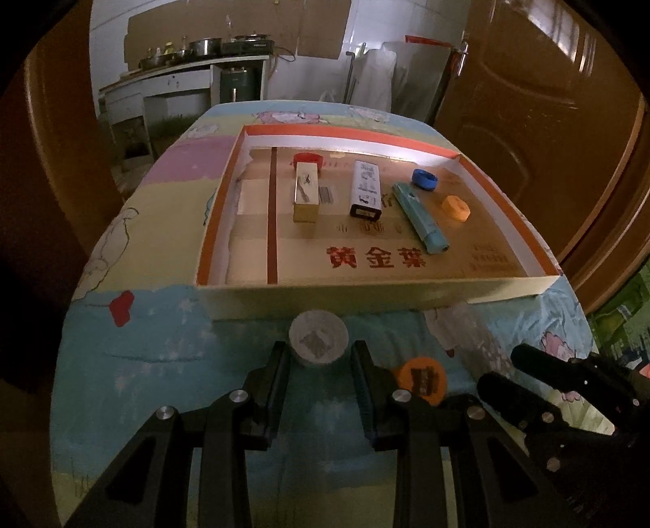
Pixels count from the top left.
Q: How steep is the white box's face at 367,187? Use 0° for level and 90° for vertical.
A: 3°
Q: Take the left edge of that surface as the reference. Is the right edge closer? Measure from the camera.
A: nope
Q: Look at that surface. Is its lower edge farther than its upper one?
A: nope
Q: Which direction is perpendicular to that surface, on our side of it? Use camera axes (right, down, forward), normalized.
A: (0.17, -0.60, -0.78)
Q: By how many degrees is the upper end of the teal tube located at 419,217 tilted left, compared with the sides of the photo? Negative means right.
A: 32
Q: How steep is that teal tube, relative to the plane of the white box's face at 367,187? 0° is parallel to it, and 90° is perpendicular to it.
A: 0°
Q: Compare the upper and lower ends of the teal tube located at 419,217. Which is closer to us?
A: lower
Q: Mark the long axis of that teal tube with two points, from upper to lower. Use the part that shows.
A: 396,182 and 440,254
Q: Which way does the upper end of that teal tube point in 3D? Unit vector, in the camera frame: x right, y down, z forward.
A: (-0.22, -0.80, 0.56)
